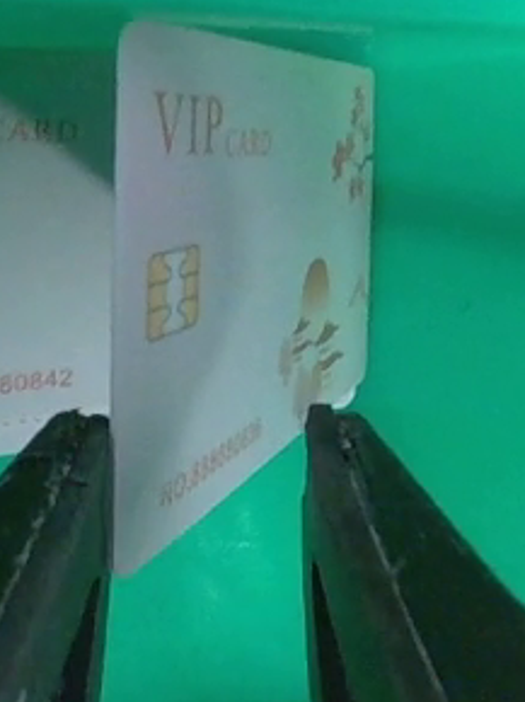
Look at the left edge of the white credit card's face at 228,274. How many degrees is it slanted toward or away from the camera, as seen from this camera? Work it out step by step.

Normal (right, down, forward): x=0.92, y=0.16, z=-0.35
Result: toward by 67 deg

